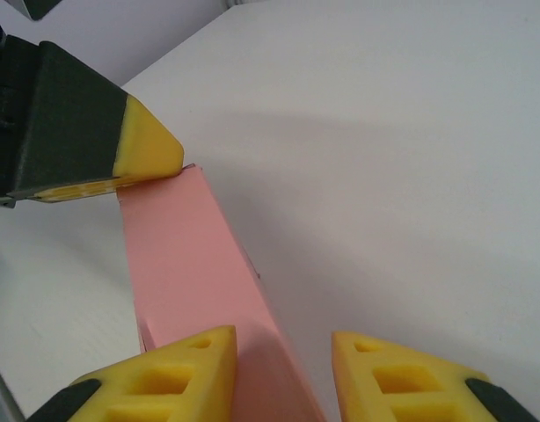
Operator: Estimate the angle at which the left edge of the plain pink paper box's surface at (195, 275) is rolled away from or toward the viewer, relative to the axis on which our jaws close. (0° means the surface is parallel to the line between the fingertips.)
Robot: 8 degrees away from the viewer
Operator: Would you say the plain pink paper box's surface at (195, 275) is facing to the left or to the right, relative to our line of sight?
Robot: to the left
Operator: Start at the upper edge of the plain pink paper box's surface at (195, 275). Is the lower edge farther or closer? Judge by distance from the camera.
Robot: closer
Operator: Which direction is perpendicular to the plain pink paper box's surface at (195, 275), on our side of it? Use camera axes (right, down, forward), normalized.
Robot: (-0.17, -0.64, -0.75)
